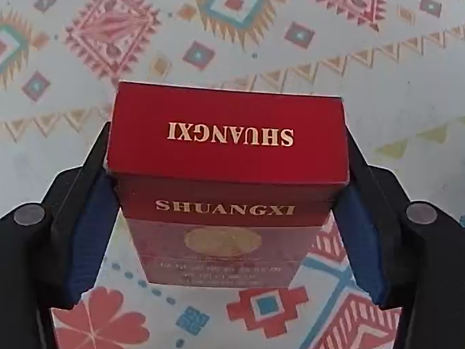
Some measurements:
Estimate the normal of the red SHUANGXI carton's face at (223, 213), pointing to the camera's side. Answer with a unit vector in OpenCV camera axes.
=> [-0.03, 0.85, -0.53]
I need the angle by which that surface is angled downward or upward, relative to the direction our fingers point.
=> Downward by 22 deg.
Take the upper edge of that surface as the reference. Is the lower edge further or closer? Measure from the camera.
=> Further.
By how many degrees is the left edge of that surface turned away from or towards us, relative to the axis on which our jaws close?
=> Away from us by 2 deg.
